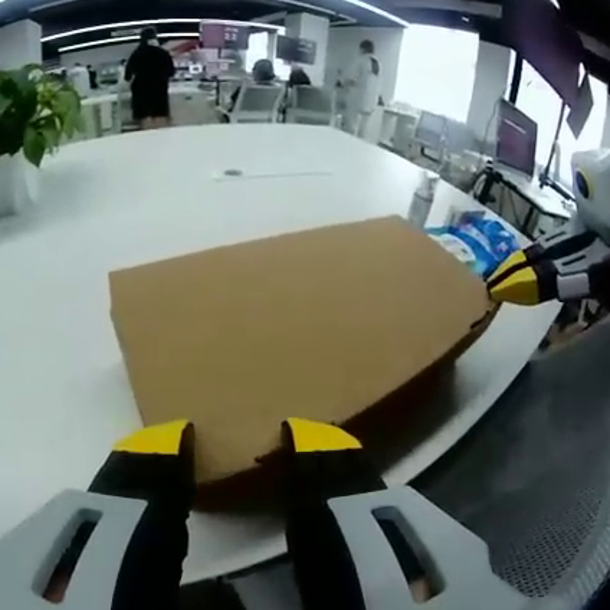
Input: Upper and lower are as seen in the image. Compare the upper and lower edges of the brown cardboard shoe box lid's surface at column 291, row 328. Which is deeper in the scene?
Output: Upper
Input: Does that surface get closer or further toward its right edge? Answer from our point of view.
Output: Further
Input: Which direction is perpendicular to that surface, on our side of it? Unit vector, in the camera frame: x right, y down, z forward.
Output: [0.21, -0.71, -0.68]
